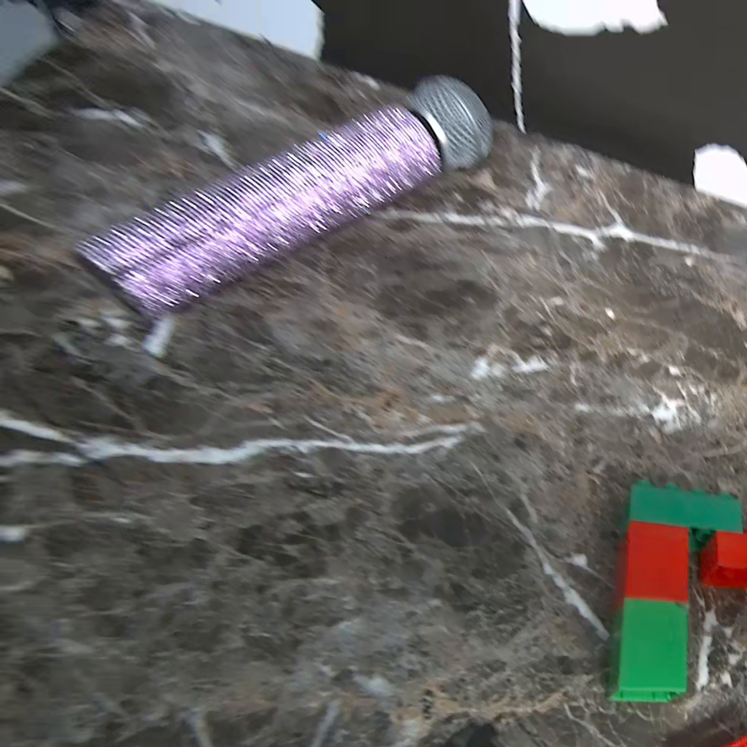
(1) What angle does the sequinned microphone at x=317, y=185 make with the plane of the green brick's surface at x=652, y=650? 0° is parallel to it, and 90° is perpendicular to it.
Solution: 3 degrees.
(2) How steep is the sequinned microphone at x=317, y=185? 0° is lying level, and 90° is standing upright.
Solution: 3 degrees.
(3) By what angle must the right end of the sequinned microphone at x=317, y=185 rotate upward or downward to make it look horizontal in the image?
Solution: Turn it 26 degrees down.
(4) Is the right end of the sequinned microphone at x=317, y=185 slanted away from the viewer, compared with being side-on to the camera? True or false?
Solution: True.
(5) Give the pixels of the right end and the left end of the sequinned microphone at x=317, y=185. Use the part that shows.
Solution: x=483, y=103 and x=110, y=287
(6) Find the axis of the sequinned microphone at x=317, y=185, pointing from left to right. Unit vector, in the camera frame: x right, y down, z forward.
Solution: (0.72, -0.63, 0.29)
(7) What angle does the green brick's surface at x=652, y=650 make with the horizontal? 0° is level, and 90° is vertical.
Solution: 0 degrees.
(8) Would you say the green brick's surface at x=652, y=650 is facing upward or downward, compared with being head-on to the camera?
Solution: Up.
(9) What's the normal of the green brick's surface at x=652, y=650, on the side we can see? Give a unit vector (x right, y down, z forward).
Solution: (-0.14, -0.60, -0.79)
